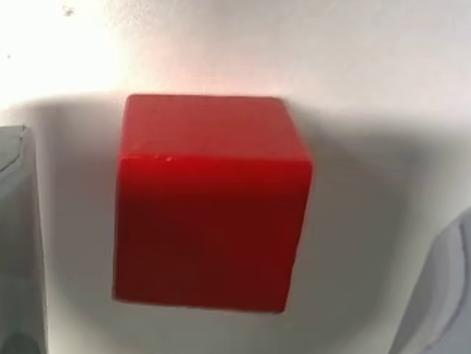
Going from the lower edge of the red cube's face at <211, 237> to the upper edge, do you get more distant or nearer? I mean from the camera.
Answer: Nearer
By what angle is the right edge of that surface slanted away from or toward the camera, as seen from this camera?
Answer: 6 degrees away
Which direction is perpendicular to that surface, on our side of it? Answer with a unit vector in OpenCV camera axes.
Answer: x=0.14, y=0.37, z=-0.92
